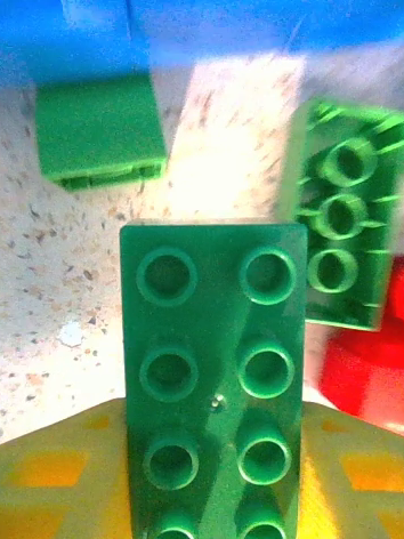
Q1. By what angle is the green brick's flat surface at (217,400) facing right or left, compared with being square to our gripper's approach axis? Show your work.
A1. Normal (right, down, forward): [0.01, 0.08, -1.00]
Fingers: [0.03, -0.46, 0.89]
Result: right by 3 degrees

